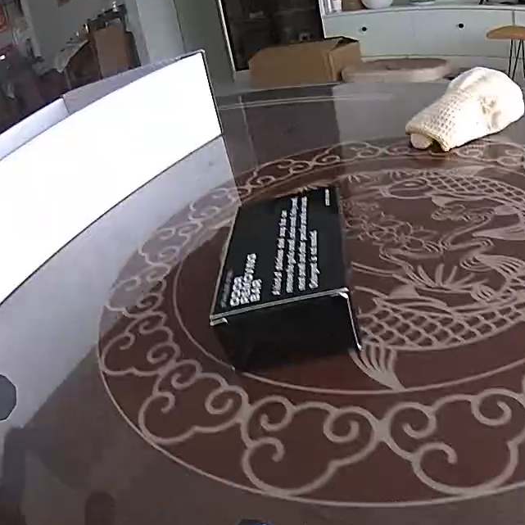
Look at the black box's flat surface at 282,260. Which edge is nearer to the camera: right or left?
right
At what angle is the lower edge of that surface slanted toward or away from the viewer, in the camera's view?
58 deg toward
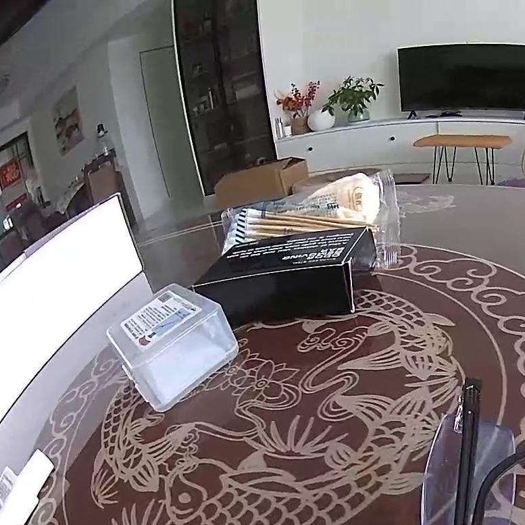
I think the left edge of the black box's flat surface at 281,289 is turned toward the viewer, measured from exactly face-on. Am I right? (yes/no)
no
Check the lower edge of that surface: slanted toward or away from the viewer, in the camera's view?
away
